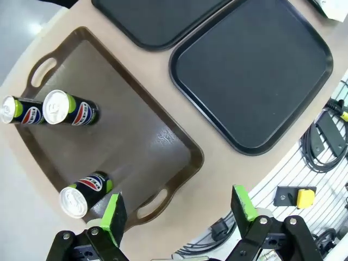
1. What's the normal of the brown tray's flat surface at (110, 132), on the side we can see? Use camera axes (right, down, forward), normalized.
[-0.05, 0.02, -1.00]
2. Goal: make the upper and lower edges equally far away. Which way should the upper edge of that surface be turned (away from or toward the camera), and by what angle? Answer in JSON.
{"turn": "away", "degrees": 2}
